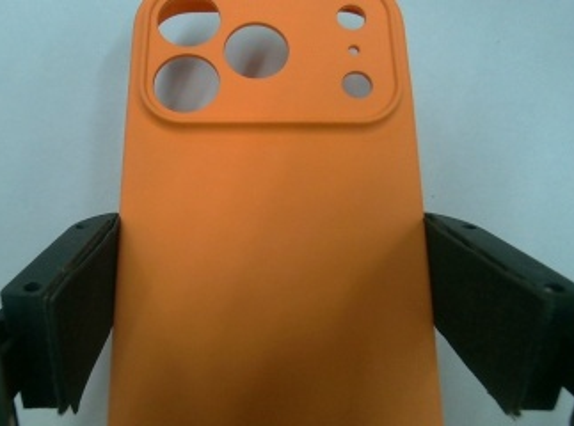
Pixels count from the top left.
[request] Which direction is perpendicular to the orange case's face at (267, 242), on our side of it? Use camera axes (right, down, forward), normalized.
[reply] (0.14, -0.21, -0.97)
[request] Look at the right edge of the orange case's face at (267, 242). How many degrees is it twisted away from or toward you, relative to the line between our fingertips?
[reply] 0°
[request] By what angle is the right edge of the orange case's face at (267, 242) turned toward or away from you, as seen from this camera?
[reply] Away by 5°
